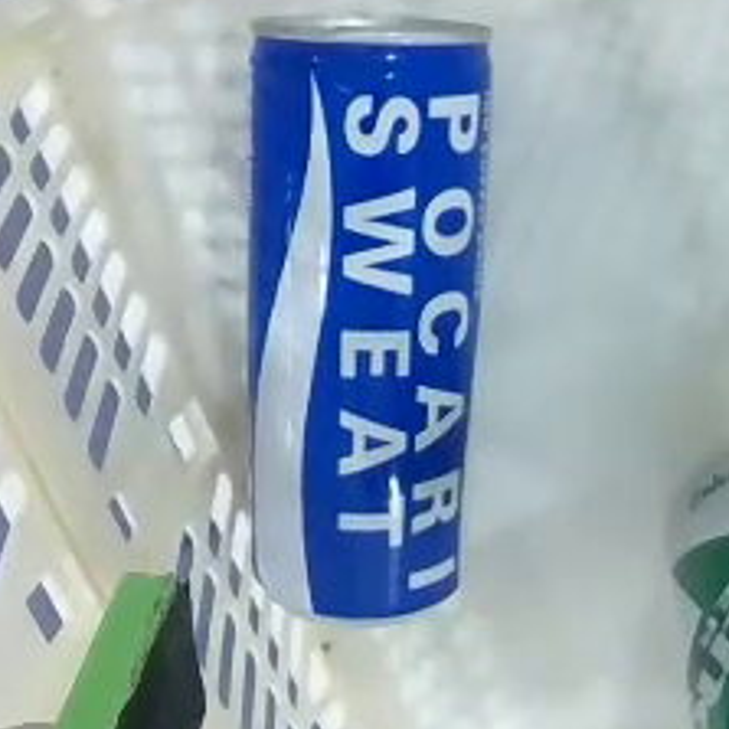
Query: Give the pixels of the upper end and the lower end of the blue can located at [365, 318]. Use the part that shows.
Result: [372, 17] and [361, 620]
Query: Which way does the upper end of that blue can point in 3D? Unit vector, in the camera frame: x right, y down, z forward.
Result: (0.02, -0.95, -0.30)
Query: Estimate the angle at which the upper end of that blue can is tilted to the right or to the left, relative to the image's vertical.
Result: 1° to the right
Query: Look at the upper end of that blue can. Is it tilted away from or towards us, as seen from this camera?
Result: towards us
